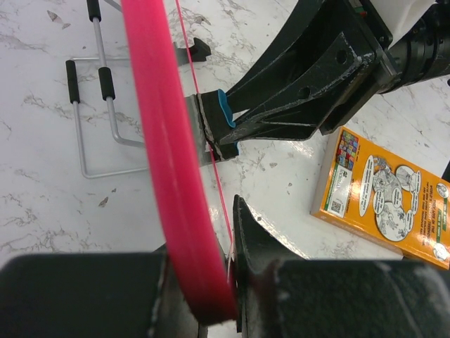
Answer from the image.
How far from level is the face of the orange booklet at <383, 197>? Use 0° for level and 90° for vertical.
0°
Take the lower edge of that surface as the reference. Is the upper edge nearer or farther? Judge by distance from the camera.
farther
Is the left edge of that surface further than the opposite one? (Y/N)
N
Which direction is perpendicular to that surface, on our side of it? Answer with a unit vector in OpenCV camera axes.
x=0.23, y=-0.31, z=-0.92
